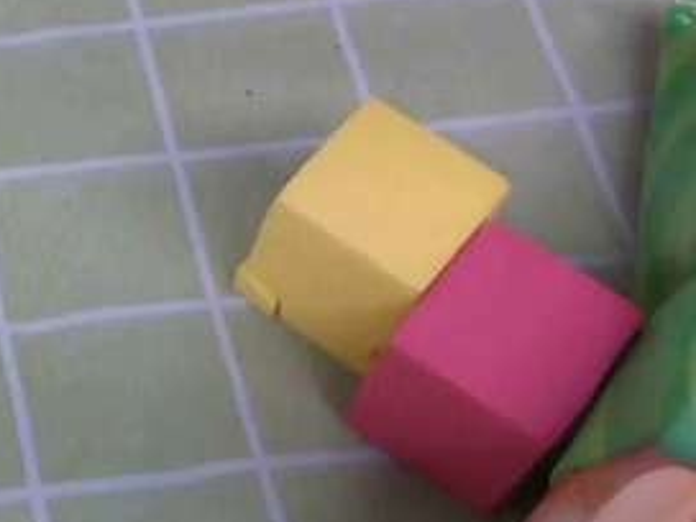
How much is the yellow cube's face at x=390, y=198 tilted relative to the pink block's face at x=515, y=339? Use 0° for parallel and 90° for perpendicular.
1°
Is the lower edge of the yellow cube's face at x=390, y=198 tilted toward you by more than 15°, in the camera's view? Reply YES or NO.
YES
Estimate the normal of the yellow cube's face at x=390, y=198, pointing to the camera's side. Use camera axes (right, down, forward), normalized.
[0.24, -0.53, -0.82]
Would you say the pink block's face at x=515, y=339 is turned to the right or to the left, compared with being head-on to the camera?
To the right
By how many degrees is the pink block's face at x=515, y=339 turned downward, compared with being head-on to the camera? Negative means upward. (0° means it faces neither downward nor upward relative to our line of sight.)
-30
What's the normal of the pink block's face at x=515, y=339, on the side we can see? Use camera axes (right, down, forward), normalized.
[0.23, -0.51, -0.83]
